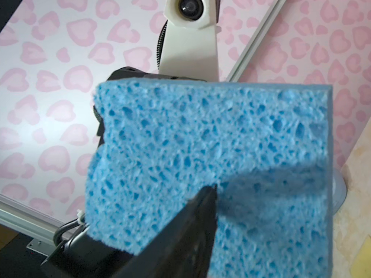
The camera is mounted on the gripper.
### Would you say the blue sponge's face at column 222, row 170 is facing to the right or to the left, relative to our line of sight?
left

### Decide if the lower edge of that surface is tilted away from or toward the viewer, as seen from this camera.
away

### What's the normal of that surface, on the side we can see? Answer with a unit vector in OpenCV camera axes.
x=-0.62, y=0.32, z=-0.71

